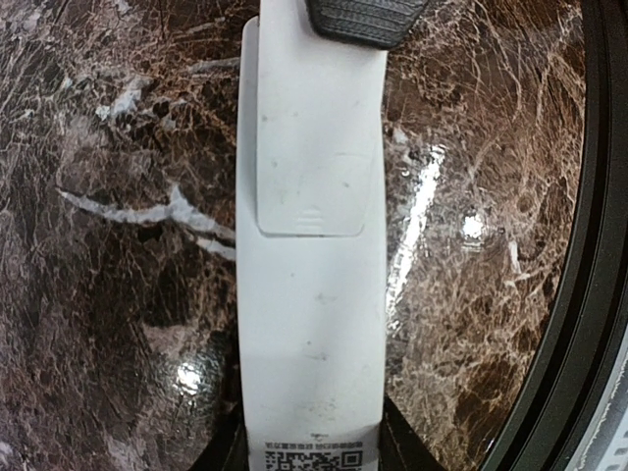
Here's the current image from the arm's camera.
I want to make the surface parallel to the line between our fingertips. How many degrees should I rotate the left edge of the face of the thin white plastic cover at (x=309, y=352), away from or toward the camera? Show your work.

Normal (right, down, forward): (0.01, -0.03, -1.00)
Line between the fingertips: (1.00, -0.02, 0.01)
Result: 0°

